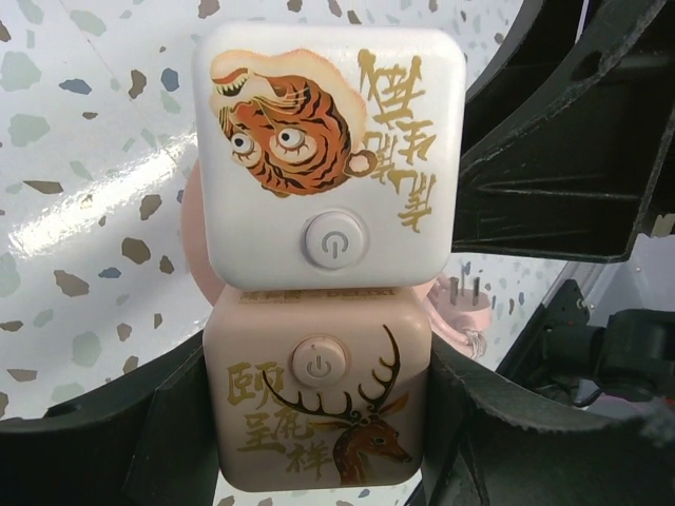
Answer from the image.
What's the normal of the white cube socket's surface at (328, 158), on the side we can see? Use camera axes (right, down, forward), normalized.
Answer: x=0.07, y=0.26, z=-0.96
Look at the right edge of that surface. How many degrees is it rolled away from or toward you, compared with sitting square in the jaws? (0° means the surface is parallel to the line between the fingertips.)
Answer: Away by 4°.
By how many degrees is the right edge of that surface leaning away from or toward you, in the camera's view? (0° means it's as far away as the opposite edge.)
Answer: Away by 3°.
